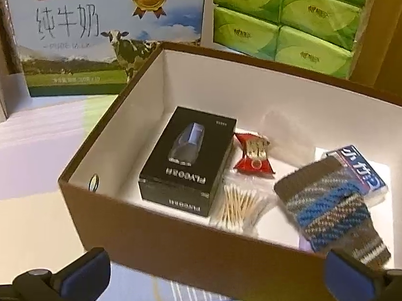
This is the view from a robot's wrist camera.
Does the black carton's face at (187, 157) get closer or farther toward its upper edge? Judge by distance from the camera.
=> farther
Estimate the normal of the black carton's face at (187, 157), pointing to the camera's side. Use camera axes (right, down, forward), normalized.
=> x=0.07, y=-0.69, z=-0.72
